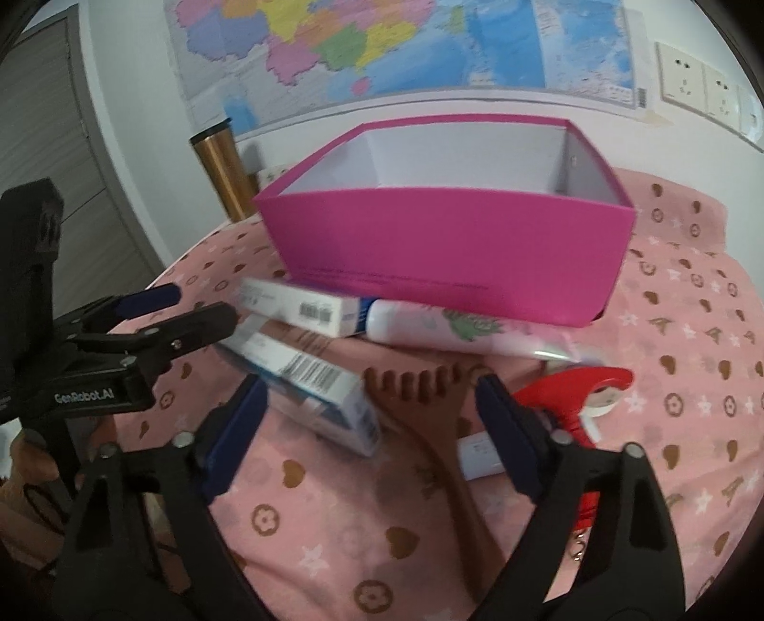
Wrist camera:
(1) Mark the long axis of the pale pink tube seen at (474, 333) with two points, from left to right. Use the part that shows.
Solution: (366, 318) and (581, 347)
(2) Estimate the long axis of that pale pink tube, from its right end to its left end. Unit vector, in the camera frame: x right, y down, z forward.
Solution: x=-0.94, y=-0.13, z=0.32
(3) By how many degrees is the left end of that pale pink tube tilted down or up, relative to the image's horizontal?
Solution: 8 degrees up
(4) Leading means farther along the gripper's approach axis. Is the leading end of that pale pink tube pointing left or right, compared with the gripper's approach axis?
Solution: left
